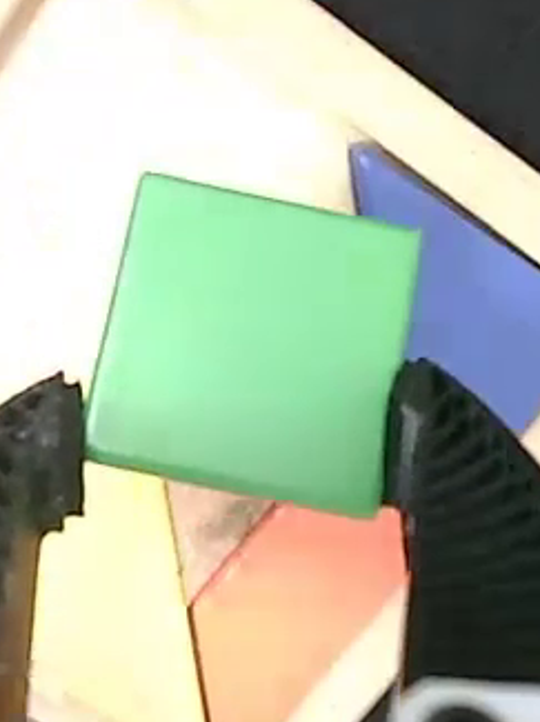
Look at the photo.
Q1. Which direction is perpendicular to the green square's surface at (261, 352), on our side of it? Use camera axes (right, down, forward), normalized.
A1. x=0.09, y=-0.12, z=-0.99

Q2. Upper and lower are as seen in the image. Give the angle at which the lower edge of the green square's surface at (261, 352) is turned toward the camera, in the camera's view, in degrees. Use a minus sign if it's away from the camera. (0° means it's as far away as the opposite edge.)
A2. 8

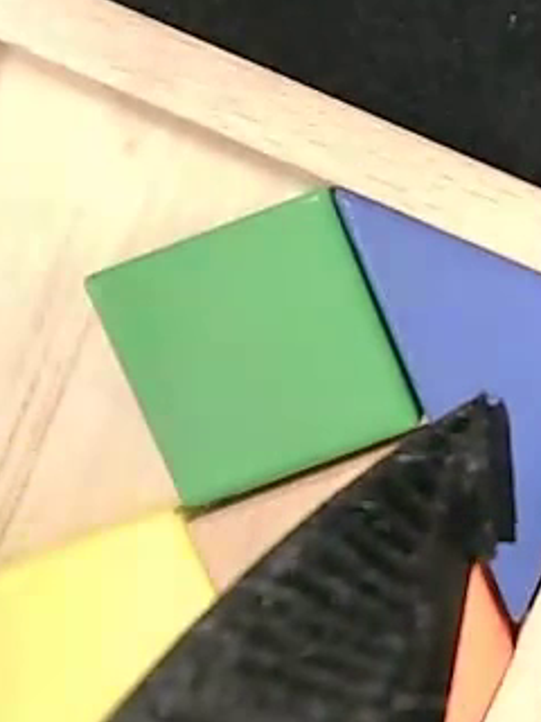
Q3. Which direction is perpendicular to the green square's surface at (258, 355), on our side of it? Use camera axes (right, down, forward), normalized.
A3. x=-0.27, y=0.16, z=-0.95

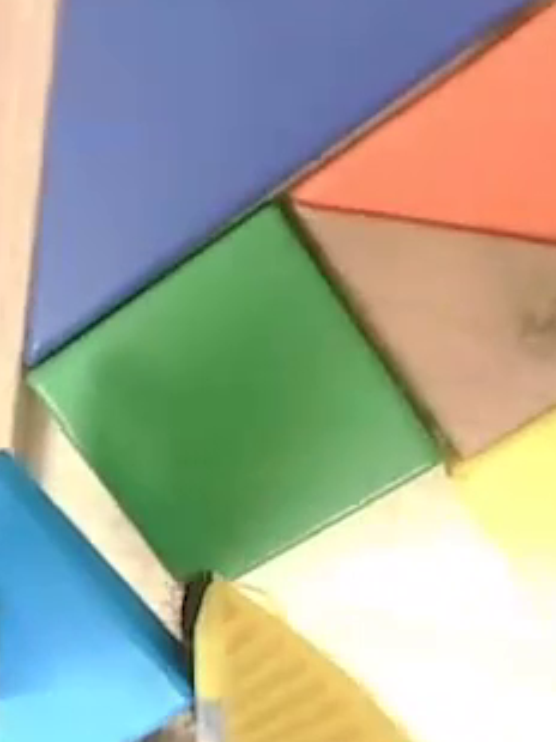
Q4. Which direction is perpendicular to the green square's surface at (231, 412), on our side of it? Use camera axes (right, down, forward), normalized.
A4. x=-0.03, y=0.26, z=-0.96

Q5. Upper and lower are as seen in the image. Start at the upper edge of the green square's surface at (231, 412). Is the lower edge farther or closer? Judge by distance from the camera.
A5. Farther.

